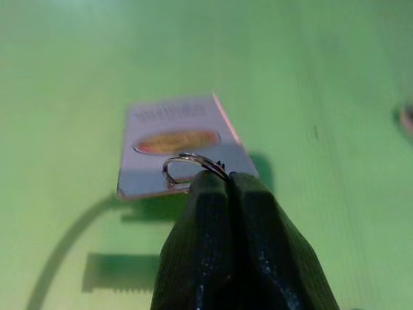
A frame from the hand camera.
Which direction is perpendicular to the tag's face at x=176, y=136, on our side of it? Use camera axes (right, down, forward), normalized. x=0.02, y=-0.56, z=-0.83
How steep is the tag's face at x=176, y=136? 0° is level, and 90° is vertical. 9°.
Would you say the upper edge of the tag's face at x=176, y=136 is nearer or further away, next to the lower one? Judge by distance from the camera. Further away.
